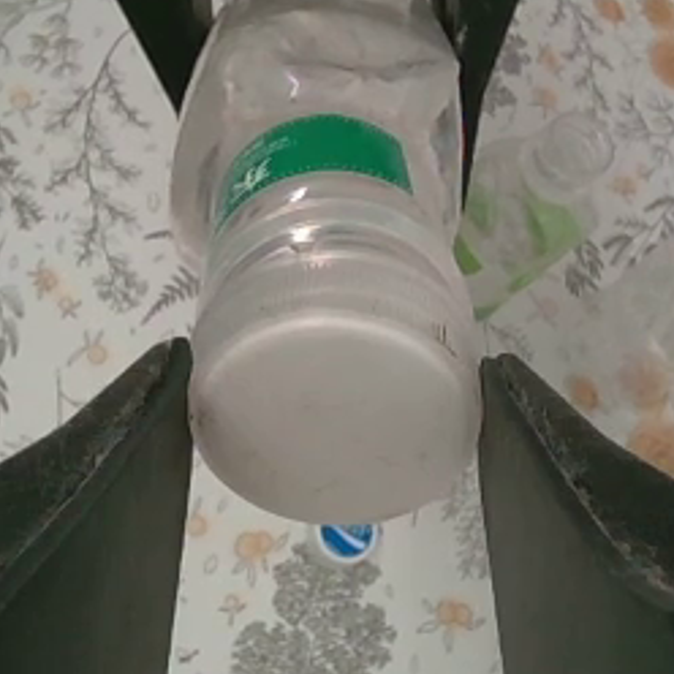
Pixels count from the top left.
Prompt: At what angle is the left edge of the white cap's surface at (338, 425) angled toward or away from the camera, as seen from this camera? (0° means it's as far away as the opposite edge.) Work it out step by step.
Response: Normal (right, down, forward): x=-0.02, y=0.58, z=-0.82
Result: Away from the camera by 1°.

